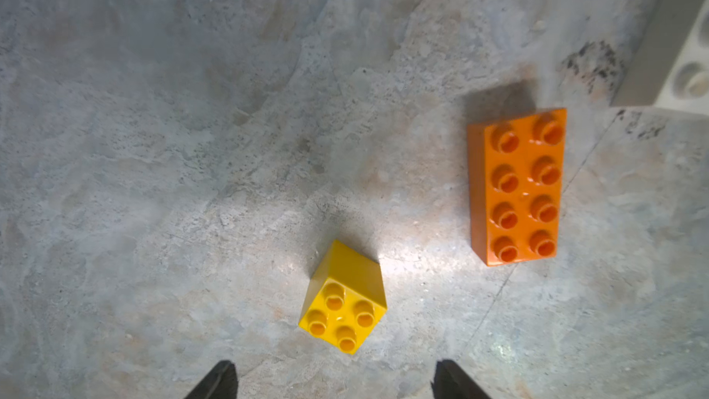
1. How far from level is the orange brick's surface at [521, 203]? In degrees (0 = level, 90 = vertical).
0°
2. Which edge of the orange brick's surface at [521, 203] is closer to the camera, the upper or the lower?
Upper
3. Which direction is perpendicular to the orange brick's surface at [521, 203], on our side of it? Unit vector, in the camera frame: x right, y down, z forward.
(-0.01, 0.28, -0.96)
